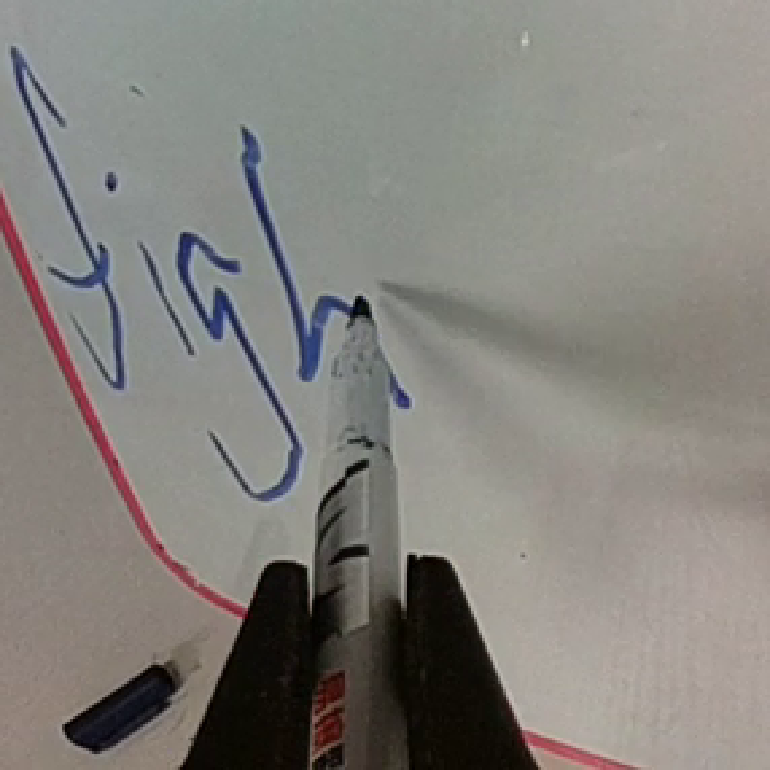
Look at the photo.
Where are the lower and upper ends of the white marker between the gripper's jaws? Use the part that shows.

[358, 769] and [362, 300]

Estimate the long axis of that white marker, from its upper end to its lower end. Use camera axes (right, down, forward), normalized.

[0.02, 0.57, -0.82]

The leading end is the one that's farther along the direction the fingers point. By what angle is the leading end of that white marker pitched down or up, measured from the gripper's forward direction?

down by 7°

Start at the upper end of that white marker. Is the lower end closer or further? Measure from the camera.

closer

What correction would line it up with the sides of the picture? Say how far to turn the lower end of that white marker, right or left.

0°

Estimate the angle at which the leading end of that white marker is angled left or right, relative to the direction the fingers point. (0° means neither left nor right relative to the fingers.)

0°

